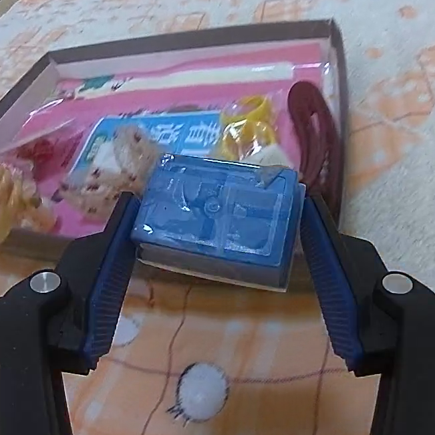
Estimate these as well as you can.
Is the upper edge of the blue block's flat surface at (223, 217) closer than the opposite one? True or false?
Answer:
false
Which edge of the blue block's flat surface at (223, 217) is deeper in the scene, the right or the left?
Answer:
the left edge
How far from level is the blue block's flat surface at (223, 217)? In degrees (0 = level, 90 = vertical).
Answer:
15 degrees
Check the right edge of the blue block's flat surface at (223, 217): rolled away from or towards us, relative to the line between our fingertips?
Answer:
towards us
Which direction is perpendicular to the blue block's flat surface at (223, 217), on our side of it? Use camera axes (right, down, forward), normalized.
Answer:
[-0.18, -0.41, -0.90]
